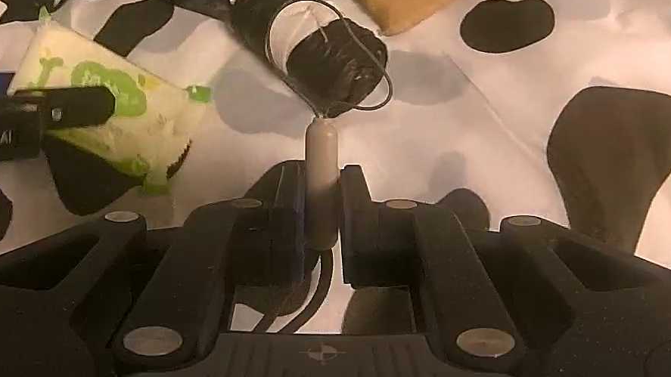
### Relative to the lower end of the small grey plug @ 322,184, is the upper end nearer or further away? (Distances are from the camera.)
Further away

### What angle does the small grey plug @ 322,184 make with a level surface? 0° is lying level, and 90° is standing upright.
2°

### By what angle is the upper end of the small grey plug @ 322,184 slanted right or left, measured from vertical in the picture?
0°

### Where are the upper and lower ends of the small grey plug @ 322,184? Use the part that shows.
323,117 and 322,250

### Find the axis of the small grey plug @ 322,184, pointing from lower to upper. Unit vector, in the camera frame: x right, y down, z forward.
[0.00, -0.94, 0.35]

